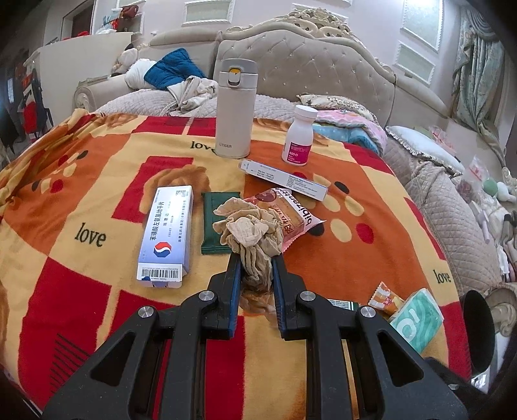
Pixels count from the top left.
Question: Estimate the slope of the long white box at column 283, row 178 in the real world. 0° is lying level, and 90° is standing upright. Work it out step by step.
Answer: Ends: right column 325, row 195; left column 240, row 163
Axis, left to right (right, down, forward): [0.92, 0.37, -0.15]
Up: [0.14, -0.71, -0.69]
Result: 2 degrees

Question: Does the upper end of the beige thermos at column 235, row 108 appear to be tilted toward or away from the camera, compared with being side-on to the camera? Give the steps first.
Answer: Ends: upper column 239, row 58; lower column 232, row 158
Axis, lower to upper (right, down, forward): [0.12, -0.71, -0.69]
Result: toward

